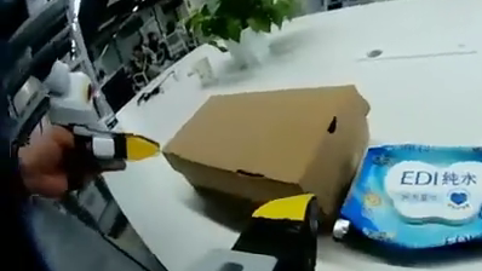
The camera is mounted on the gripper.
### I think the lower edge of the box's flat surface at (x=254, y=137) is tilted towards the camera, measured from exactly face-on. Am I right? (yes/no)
Yes

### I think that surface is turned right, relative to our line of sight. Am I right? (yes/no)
No

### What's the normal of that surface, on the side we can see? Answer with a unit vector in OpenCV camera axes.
x=-0.49, y=-0.72, z=-0.49

